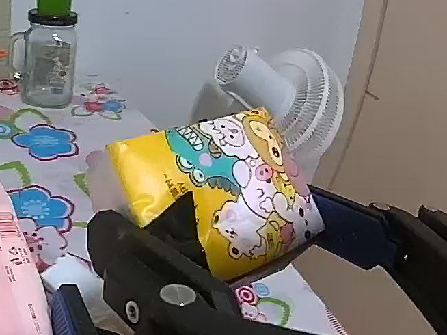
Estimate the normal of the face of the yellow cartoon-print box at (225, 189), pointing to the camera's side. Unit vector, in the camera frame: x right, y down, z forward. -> [0.55, -0.39, -0.74]
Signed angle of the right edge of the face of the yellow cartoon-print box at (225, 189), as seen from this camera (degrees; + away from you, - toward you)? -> 37
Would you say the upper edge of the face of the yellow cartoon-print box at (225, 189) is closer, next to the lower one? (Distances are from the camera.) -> no
